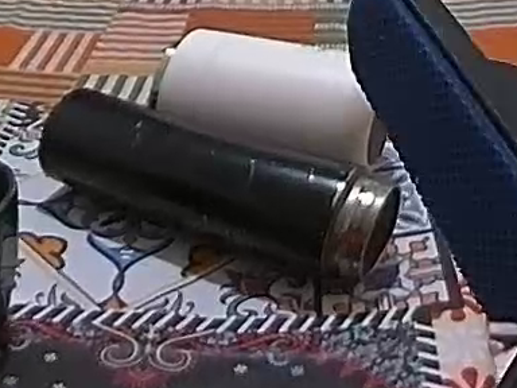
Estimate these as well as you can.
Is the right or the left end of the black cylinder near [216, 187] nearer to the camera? Right
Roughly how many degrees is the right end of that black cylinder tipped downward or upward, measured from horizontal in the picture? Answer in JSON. {"direction": "down", "degrees": 19}
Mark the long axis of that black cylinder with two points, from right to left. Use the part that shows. [388, 240] and [46, 123]
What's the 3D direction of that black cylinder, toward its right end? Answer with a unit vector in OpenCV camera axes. [0.87, 0.32, -0.37]
